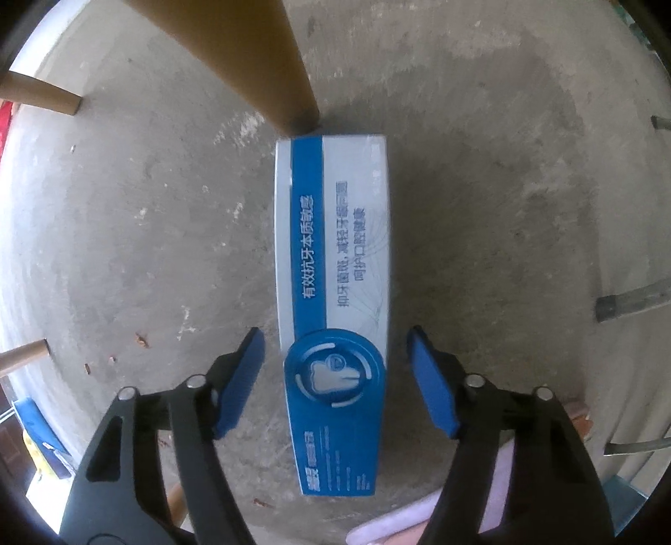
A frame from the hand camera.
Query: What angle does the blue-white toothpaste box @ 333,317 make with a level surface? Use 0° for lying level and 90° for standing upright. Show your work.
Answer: Ends: upper 332,134; lower 336,496
Axis, lower to upper (right, down, forward): x=-0.01, y=-1.00, z=-0.10
Up: x=-0.05, y=0.12, z=-0.99
Result: 1°.
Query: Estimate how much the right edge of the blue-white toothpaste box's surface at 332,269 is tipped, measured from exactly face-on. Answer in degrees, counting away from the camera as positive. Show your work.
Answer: Normal (right, down, forward): x=-0.04, y=0.12, z=-0.99
Result: -3
